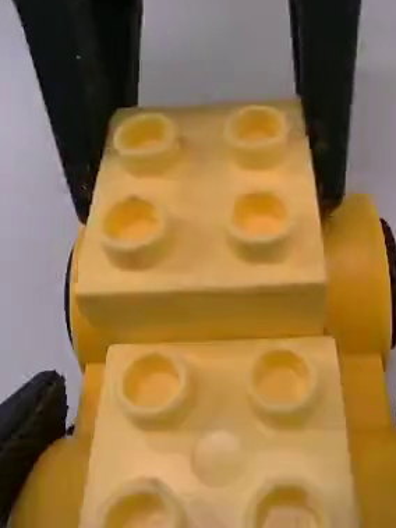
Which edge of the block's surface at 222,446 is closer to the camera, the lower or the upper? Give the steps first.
Normal (right, down, forward): (-0.17, -0.56, -0.81)
Result: The lower edge

